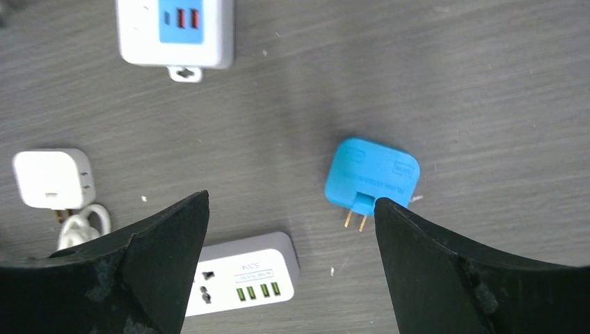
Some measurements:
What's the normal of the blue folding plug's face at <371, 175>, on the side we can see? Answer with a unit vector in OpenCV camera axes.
[-0.15, 0.20, -0.97]
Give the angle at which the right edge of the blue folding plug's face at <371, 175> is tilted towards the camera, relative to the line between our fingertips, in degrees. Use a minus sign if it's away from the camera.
8
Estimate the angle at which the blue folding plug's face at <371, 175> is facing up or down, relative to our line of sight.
Down by 13 degrees.
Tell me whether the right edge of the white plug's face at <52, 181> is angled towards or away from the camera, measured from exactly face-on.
Towards the camera.
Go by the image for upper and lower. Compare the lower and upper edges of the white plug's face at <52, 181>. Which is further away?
The lower edge.
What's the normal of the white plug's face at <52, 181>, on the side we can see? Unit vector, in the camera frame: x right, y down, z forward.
[-0.14, 0.24, -0.96]
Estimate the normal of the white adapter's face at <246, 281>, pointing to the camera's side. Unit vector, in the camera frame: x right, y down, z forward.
[-0.15, 0.23, -0.96]
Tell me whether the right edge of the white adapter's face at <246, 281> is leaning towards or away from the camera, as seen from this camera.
Towards the camera.
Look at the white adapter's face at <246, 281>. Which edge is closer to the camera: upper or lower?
The upper edge.
